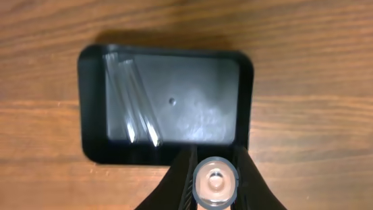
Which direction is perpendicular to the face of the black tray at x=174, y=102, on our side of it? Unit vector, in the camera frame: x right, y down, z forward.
[-0.09, 0.19, -0.98]

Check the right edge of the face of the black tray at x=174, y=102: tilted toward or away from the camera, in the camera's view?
toward

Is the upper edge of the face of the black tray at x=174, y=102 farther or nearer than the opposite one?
nearer

